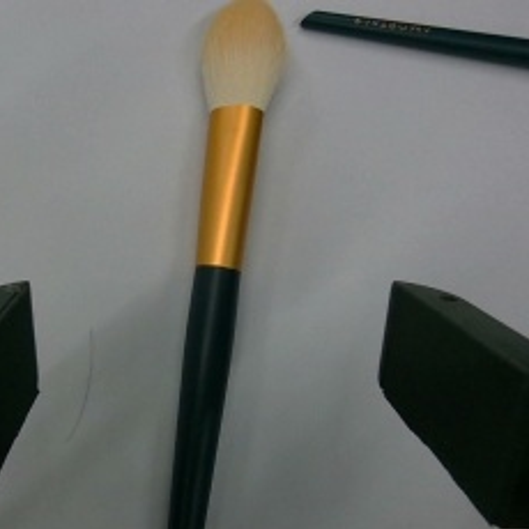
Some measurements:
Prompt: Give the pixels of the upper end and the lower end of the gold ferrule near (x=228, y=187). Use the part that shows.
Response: (x=237, y=105) and (x=218, y=266)

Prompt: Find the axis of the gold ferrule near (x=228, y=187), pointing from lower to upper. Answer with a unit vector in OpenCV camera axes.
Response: (0.11, -0.98, 0.15)

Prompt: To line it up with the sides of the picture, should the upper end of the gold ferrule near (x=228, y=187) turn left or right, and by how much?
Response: Turn it left by 7°.

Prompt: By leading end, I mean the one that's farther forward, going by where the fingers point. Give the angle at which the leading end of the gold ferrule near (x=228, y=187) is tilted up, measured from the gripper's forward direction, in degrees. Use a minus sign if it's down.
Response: 67

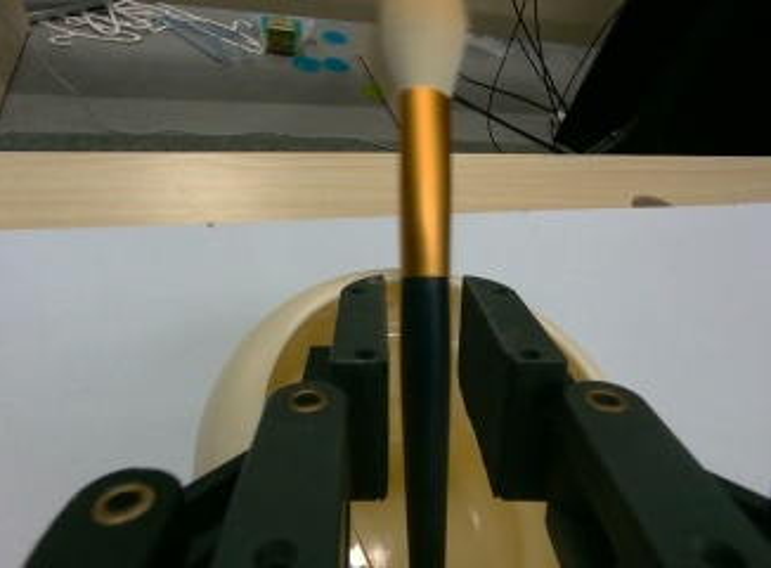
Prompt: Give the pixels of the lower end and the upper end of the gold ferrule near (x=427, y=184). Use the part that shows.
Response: (x=427, y=275) and (x=426, y=88)

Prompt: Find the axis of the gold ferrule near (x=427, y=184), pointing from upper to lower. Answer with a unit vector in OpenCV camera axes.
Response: (0.01, 1.00, 0.03)

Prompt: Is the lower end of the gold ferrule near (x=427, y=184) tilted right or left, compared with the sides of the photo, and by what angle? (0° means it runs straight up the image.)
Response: 0°.

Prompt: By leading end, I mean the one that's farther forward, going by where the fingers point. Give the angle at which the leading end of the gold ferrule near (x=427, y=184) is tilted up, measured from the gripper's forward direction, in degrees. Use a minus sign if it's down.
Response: 74

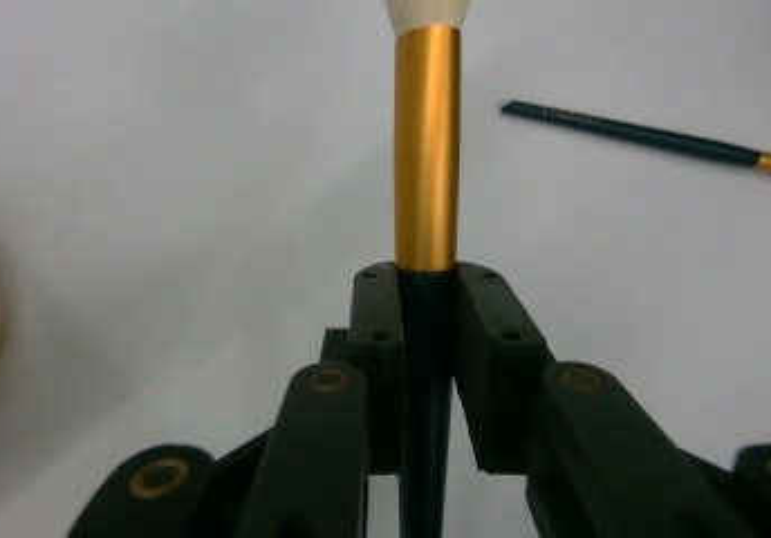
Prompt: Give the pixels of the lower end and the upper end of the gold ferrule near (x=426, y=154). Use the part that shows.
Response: (x=426, y=270) and (x=425, y=26)

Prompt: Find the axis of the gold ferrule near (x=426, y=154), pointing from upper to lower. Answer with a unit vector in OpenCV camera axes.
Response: (0.02, 0.99, 0.17)

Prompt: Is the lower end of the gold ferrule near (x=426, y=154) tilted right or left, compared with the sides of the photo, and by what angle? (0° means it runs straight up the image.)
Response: 0°.

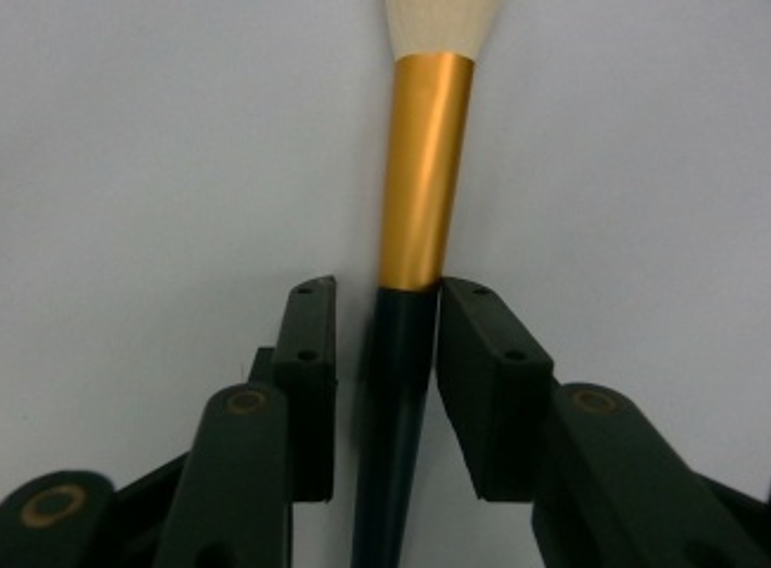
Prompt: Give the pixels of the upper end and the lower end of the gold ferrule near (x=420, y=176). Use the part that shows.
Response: (x=432, y=52) and (x=408, y=290)

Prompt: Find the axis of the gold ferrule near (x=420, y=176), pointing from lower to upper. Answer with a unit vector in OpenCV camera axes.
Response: (0.10, -0.99, -0.09)

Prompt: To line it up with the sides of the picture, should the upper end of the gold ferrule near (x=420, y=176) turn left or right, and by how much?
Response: Turn it left by 6°.

